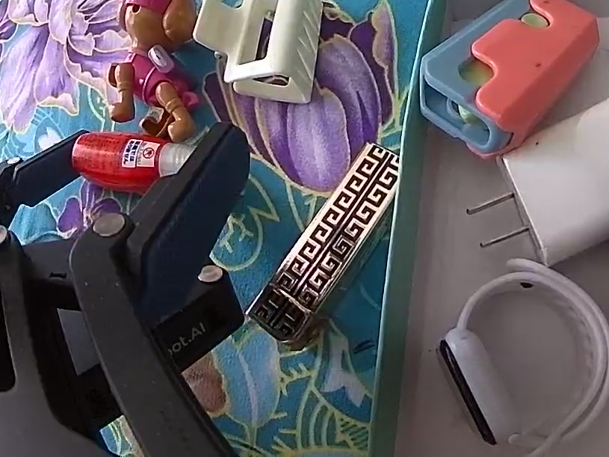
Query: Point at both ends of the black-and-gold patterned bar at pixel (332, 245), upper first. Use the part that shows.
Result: (393, 150) and (270, 338)
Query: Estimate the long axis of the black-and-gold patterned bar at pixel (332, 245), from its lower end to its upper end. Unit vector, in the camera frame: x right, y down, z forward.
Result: x=0.56, y=-0.83, z=-0.01
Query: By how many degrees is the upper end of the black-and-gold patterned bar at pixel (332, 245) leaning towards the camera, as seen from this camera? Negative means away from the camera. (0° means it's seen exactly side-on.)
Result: 1
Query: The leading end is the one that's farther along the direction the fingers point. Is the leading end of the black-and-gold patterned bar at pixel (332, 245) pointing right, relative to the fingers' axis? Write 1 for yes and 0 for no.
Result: 1
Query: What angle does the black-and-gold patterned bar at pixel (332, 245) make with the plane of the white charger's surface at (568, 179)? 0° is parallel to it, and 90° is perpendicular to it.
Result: 3°
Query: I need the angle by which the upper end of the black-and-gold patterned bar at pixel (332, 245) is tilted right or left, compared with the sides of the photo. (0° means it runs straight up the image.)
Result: Right by 33°
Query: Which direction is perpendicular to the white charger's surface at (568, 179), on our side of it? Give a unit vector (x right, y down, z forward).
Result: x=-0.39, y=-0.17, z=-0.90
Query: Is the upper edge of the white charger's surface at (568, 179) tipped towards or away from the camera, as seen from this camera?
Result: Away from the camera
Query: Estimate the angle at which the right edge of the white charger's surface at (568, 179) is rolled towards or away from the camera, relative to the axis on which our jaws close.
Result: Towards the camera by 9°
